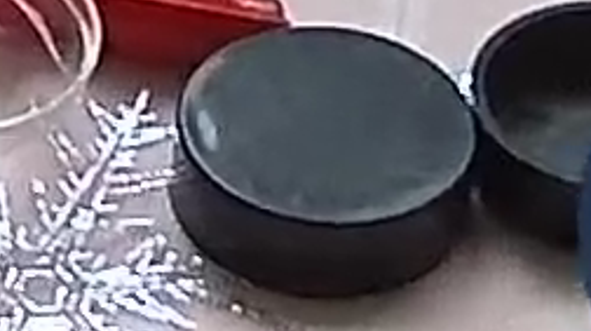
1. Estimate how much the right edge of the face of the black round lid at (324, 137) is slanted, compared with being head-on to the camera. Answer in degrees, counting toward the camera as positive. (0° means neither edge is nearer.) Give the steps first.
Normal (right, down, forward): (0.06, -0.73, -0.68)
Result: -6
